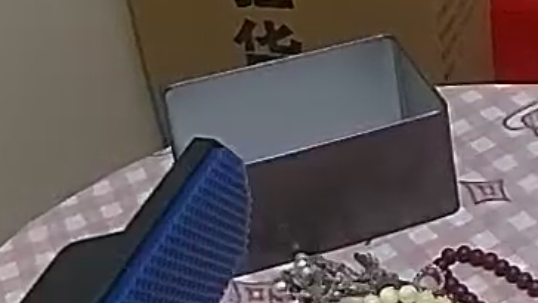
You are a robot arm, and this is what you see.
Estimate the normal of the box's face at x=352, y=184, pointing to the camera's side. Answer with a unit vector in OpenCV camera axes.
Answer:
(0.21, 0.52, -0.83)
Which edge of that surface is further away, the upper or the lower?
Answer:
Lower.
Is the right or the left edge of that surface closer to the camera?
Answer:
Left.
